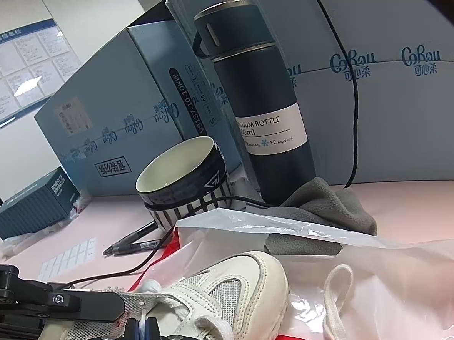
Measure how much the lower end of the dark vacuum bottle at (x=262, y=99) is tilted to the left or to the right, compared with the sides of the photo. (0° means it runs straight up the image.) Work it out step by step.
Ends: lower (x=291, y=202); upper (x=218, y=3)
Result: 20° right
